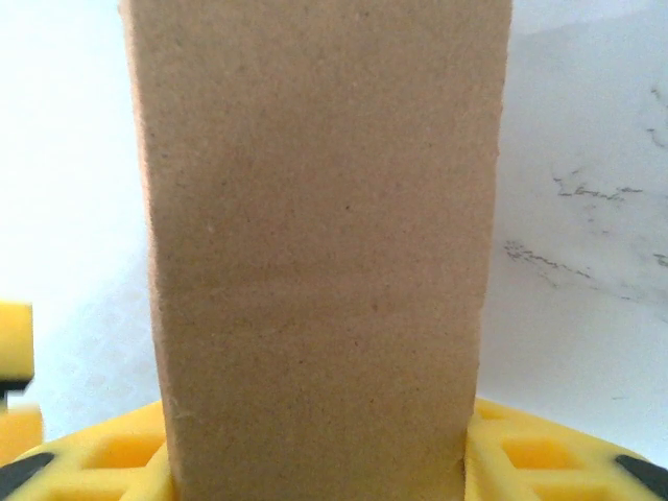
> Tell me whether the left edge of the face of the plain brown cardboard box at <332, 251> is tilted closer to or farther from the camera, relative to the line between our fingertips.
Closer
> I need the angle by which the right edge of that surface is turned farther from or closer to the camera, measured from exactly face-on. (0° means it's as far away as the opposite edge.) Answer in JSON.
{"direction": "farther", "degrees": 10}
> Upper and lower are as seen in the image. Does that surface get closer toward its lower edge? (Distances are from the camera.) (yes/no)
No
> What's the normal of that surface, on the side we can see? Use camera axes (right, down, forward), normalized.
(0.18, 0.21, -0.96)
